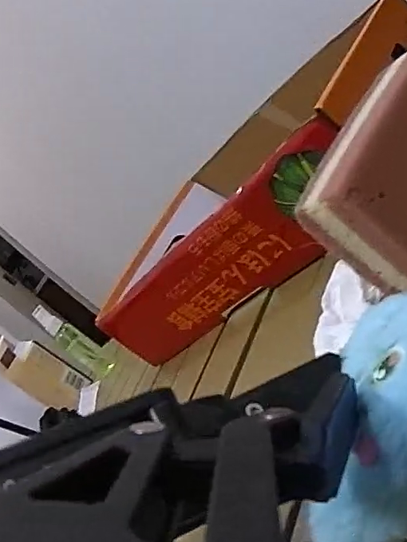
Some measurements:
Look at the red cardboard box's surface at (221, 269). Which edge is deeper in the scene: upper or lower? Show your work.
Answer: Normal (right, down, forward): (-0.35, 0.72, -0.60)
Result: Lower
